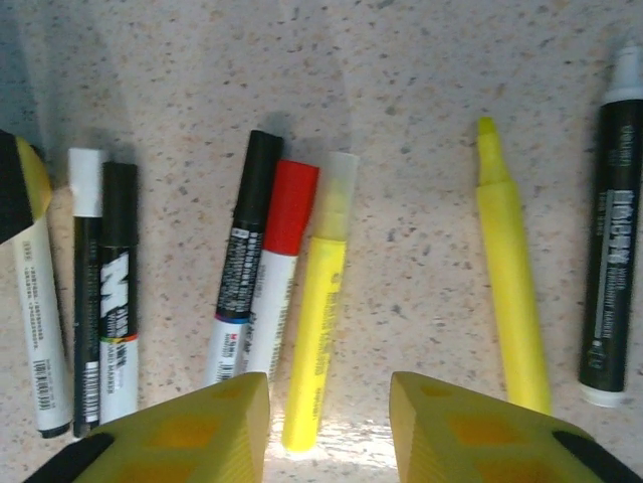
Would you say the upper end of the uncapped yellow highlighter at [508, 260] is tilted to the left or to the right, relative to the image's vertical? to the left
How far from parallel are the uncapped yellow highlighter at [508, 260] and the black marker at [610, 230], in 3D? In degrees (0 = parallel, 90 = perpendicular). 11 degrees
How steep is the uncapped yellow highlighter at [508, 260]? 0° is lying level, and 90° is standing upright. 1 degree
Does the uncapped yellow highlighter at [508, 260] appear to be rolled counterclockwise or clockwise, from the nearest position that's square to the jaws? counterclockwise
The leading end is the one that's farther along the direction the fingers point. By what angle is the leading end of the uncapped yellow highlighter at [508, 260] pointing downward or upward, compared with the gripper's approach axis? upward by 66 degrees
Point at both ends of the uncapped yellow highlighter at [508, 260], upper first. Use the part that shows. [485, 116] and [531, 413]
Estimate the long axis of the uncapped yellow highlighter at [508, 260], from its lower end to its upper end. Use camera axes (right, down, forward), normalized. x=-0.17, y=-0.98, z=-0.03
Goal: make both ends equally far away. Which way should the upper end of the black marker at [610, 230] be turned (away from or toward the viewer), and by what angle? 0 degrees
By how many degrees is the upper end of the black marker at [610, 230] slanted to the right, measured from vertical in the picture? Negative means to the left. 3
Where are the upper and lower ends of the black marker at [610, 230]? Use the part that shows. [620, 46] and [601, 406]
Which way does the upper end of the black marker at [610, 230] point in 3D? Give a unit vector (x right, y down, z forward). x=0.01, y=-1.00, z=-0.04
